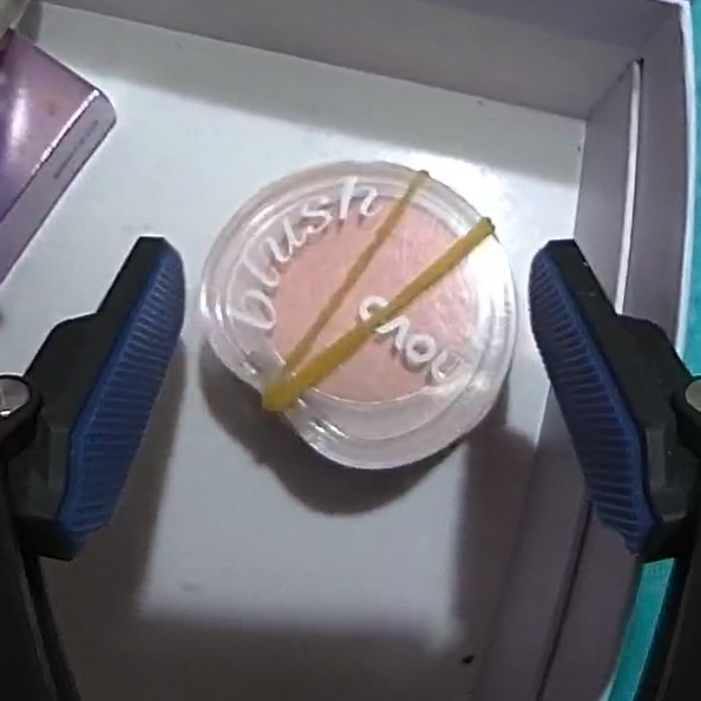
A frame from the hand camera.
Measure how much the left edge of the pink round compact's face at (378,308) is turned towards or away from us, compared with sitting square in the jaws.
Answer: 1 deg away from us
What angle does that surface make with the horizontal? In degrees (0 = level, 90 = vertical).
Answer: 6 deg
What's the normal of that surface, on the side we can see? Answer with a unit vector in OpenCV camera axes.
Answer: x=-0.02, y=0.05, z=-1.00
